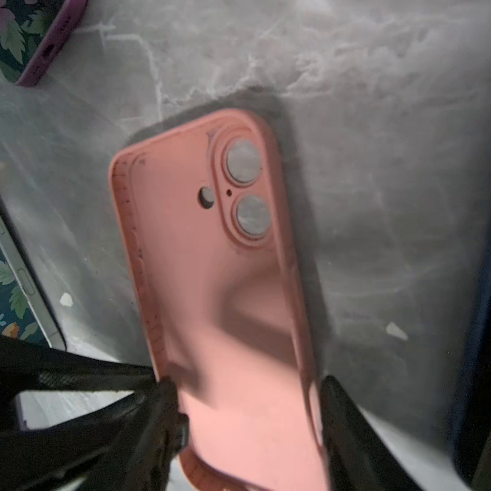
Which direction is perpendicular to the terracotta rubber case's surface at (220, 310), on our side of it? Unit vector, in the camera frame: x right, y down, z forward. x=-0.45, y=0.27, z=-0.85
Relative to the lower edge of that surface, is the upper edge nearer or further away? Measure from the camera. nearer
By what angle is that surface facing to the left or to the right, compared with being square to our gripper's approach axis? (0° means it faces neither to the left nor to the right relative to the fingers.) 28 degrees left
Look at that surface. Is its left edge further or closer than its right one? further
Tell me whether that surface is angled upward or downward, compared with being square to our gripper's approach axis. up
